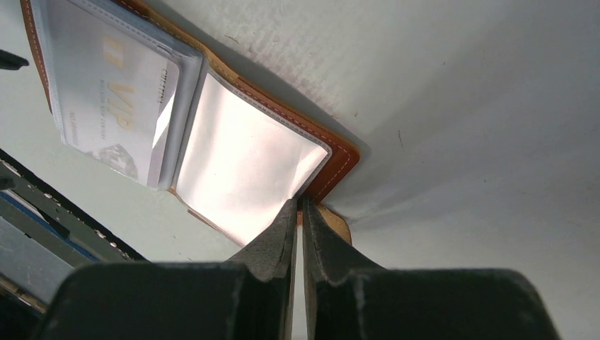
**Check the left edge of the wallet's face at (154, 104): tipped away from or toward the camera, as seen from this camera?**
Away from the camera

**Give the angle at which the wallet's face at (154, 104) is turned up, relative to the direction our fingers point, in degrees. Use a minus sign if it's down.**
11

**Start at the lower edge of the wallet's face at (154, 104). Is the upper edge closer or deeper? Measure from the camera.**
Closer

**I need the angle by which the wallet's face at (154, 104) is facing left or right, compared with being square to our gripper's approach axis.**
13 degrees left

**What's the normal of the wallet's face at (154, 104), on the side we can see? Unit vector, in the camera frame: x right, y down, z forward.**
(-0.23, 0.63, -0.74)

